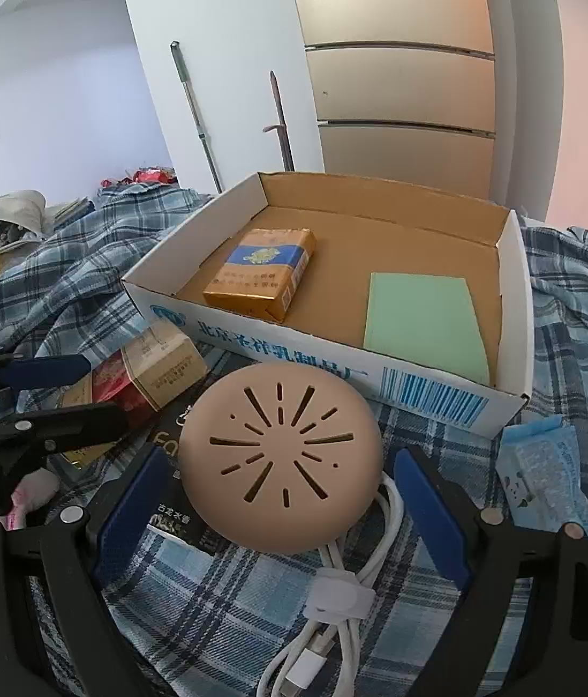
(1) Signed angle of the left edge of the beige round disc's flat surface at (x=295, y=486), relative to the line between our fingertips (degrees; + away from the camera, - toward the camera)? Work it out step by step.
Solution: Normal (right, down, forward): [0.01, -0.64, -0.77]
Line between the fingertips: [1.00, 0.00, 0.05]
Result: 2
